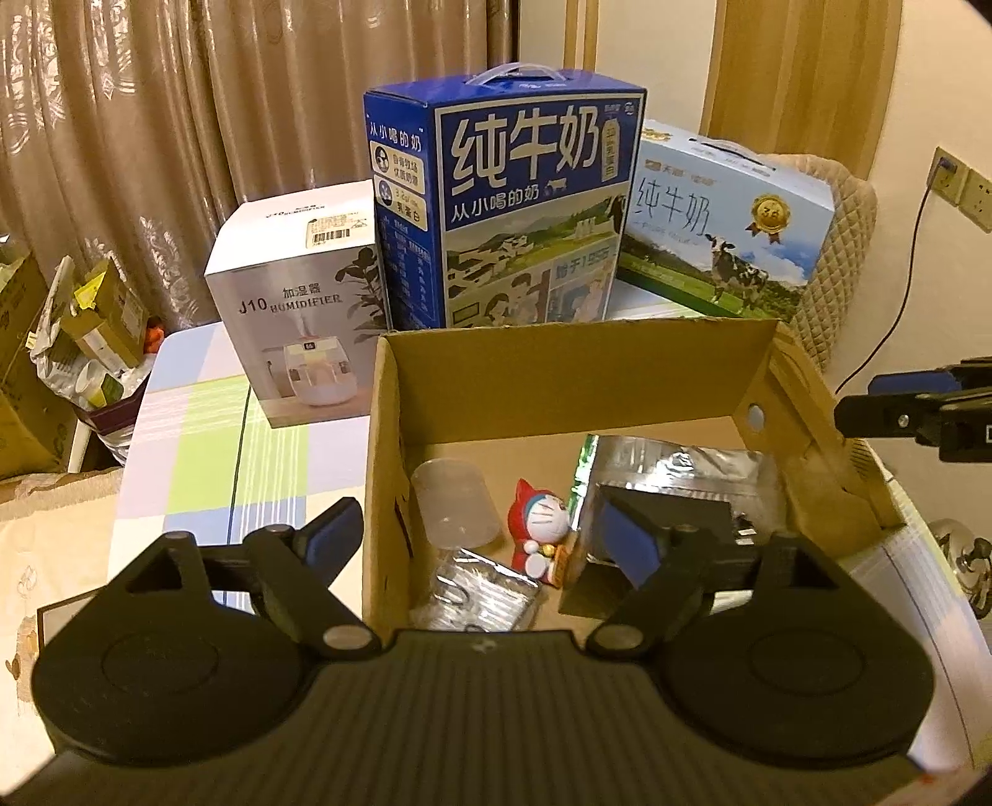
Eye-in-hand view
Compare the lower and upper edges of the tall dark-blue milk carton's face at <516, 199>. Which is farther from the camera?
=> lower
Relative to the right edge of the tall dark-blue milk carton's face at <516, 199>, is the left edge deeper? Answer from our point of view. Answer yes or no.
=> no
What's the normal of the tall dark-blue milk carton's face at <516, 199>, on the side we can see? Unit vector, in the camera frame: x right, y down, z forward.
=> (0.62, 0.59, -0.52)
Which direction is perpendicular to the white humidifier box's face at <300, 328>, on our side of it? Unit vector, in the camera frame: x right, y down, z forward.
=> (0.22, 0.73, -0.65)
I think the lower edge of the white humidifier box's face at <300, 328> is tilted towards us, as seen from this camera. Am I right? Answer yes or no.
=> no
